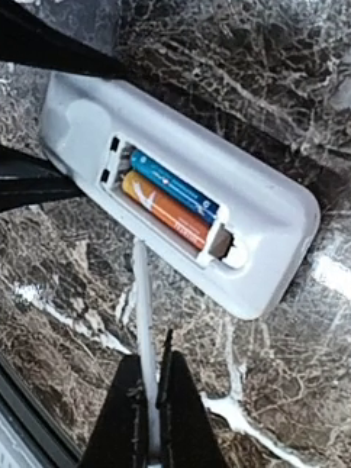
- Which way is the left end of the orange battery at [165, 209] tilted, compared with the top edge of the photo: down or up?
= Up
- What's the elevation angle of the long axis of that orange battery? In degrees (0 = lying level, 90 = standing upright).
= 1 degree
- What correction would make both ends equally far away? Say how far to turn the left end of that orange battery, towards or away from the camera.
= Turn it 32 degrees towards the camera
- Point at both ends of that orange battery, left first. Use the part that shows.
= [124, 177] and [208, 240]
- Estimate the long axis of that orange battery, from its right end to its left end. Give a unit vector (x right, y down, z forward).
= x=-0.69, y=-0.54, z=0.48
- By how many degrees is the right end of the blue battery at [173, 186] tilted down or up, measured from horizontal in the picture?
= 35 degrees down
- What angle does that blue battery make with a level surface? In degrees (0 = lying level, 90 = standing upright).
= 1 degree
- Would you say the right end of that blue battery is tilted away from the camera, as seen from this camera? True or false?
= False
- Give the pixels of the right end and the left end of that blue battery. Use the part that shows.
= [217, 216] and [130, 156]
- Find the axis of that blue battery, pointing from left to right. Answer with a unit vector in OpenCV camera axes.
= x=0.70, y=0.53, z=-0.48
